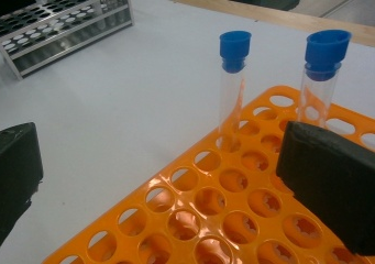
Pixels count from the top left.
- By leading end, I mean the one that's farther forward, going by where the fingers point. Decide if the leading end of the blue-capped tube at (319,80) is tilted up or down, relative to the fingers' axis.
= down
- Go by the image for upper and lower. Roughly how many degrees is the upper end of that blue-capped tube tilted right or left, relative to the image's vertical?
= right by 13 degrees
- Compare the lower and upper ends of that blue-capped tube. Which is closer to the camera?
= upper
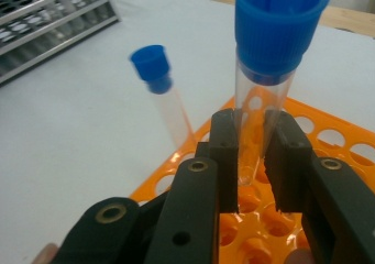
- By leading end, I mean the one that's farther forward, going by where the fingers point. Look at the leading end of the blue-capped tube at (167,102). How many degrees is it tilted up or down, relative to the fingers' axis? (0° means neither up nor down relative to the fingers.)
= down by 57 degrees
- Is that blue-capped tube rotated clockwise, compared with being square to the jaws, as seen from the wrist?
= no
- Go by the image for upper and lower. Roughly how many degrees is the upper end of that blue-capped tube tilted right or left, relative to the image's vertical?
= left by 25 degrees
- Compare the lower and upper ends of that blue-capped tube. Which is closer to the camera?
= upper
